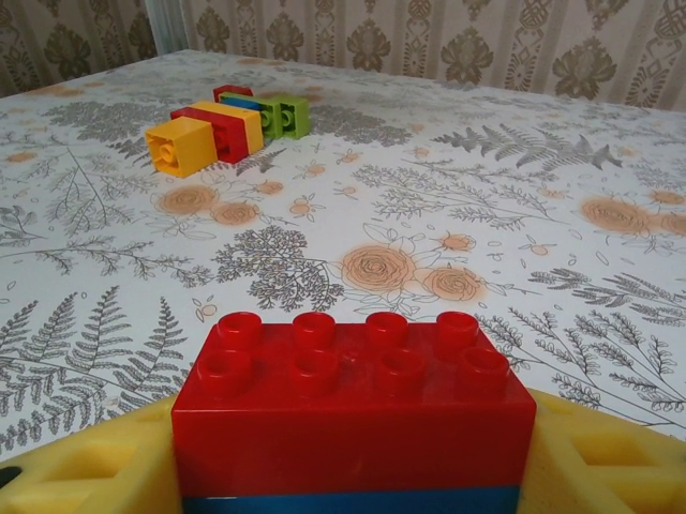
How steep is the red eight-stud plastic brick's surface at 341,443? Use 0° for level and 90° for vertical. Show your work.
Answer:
Normal (right, down, forward): (0.06, 0.30, -0.95)
Up: (0.00, -0.79, -0.61)
Result: 70°
